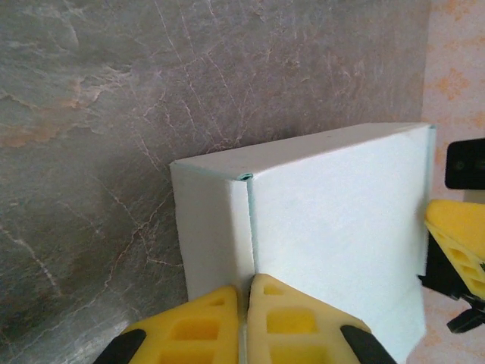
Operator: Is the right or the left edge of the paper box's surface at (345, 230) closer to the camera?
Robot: the left edge
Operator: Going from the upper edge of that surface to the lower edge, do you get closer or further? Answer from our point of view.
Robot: further
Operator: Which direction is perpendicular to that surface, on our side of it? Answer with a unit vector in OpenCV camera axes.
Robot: [0.65, 0.11, -0.75]
